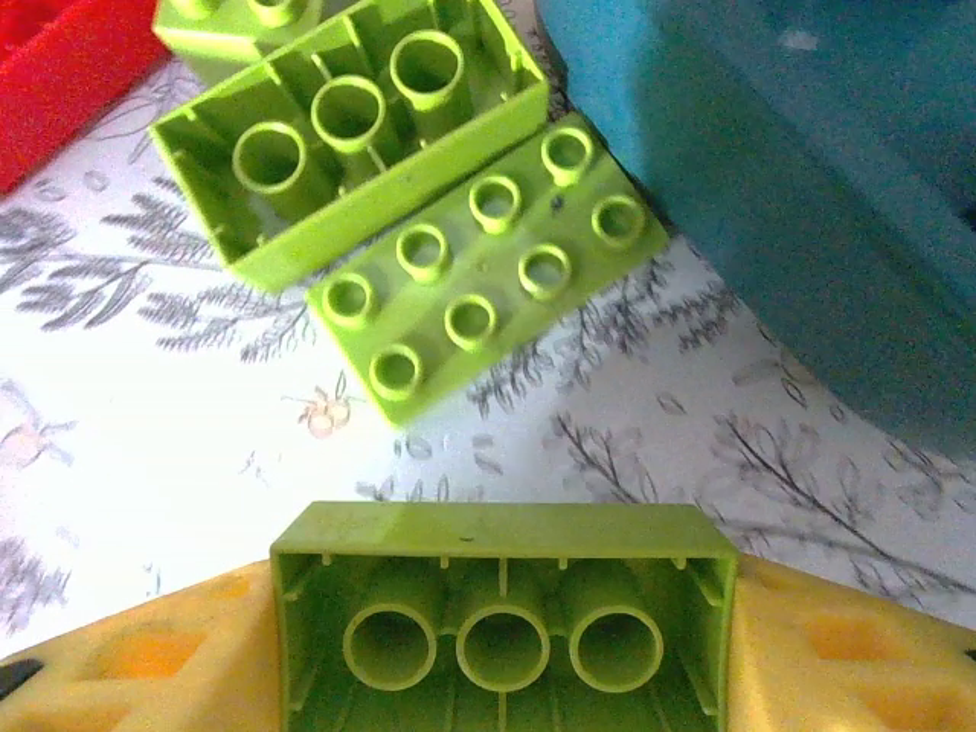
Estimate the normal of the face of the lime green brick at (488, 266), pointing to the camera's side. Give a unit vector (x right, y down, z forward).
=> (-0.03, -0.07, -1.00)
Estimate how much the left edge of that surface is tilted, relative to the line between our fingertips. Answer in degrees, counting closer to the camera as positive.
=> -1
